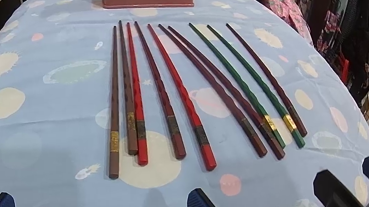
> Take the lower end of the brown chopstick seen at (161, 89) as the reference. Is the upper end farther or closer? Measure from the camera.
farther
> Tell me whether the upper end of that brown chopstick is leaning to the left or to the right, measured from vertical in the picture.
to the left
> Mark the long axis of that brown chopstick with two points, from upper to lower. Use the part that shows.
(135, 21) and (182, 159)
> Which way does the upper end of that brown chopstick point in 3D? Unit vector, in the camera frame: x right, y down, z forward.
(-0.28, -0.71, 0.64)
